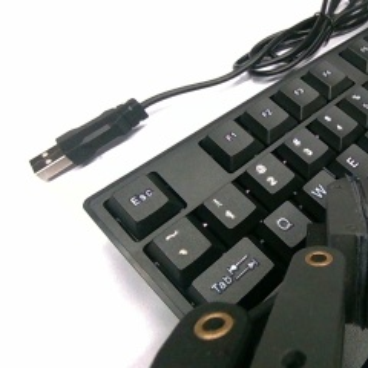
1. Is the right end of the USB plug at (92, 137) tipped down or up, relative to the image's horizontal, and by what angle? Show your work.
Ends: right (141, 105); left (36, 173)
Result: up by 33 degrees
